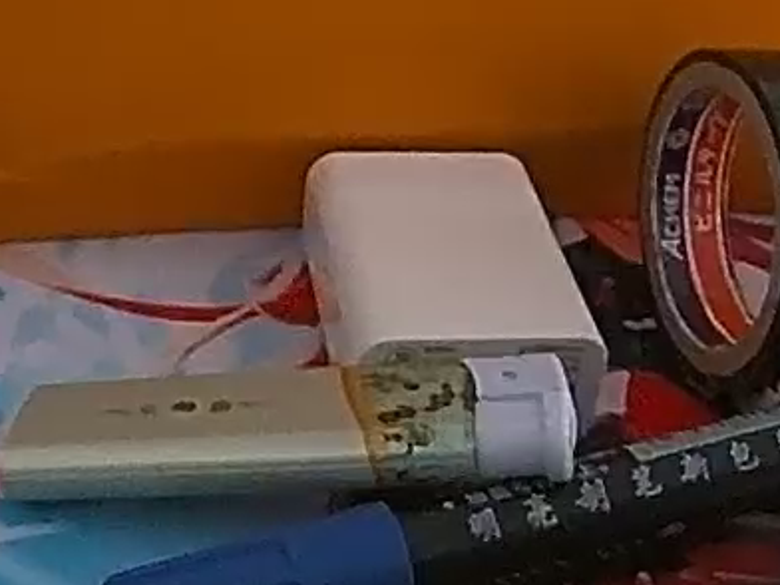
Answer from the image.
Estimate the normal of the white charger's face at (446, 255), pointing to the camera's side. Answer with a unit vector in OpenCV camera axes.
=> [0.06, -0.80, -0.60]
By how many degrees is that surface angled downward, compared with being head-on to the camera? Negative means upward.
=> -54
